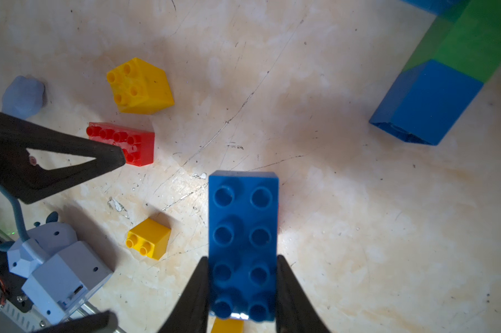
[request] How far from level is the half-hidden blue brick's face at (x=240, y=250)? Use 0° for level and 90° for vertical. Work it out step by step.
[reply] Normal (right, down, forward): x=-0.01, y=0.05, z=-1.00
Up: x=-0.15, y=0.18, z=-0.97
Result: 11 degrees
